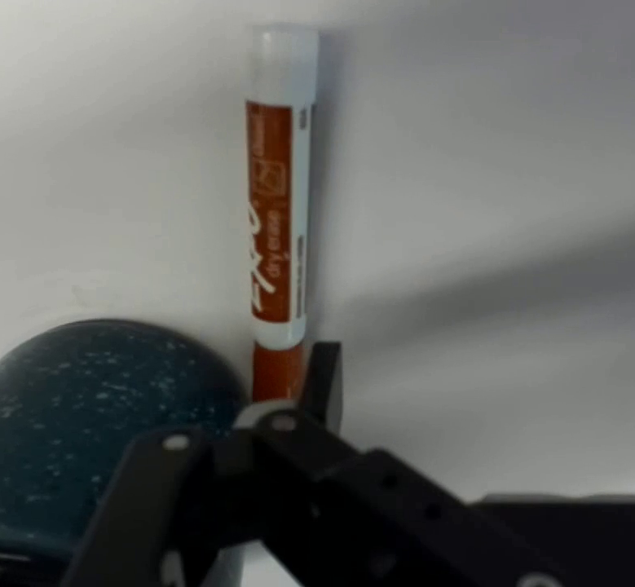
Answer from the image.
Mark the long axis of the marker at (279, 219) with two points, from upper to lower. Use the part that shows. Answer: (278, 24) and (279, 400)
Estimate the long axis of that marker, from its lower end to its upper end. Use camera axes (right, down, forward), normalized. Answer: x=0.03, y=-0.88, z=-0.47
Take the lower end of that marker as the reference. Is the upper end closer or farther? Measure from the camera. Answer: Closer
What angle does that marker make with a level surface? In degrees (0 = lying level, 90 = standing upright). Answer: 1°
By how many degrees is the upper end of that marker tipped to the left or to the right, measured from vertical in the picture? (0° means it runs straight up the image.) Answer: 0°
